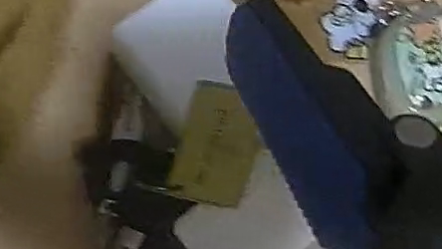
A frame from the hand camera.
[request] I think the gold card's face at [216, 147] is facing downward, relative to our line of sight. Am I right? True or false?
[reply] true
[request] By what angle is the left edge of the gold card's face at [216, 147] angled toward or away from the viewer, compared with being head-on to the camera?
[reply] toward the viewer by 5°
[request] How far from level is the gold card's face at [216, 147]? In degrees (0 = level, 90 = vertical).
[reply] 27°
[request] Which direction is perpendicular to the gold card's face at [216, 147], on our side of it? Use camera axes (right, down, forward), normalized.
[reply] x=0.08, y=0.28, z=-0.96
